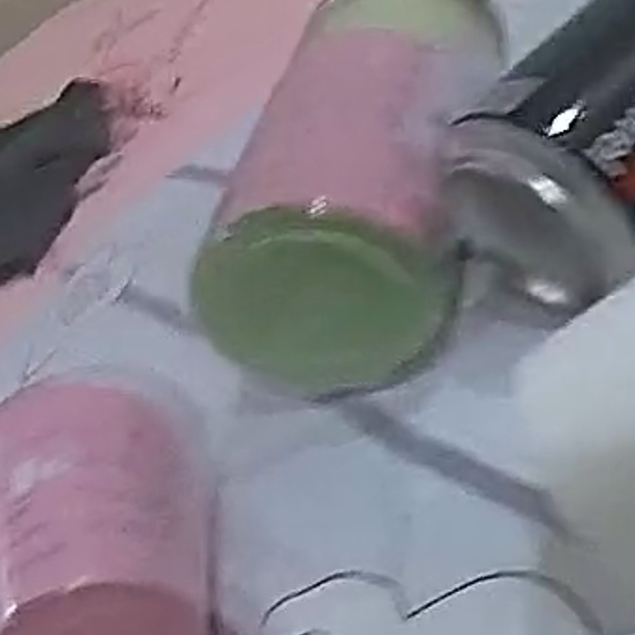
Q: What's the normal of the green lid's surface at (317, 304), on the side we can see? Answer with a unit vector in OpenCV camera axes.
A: [-0.21, 0.65, -0.73]
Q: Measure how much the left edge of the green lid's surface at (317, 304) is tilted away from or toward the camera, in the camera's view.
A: 16° away
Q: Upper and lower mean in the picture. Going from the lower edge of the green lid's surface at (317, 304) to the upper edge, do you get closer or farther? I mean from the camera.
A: closer
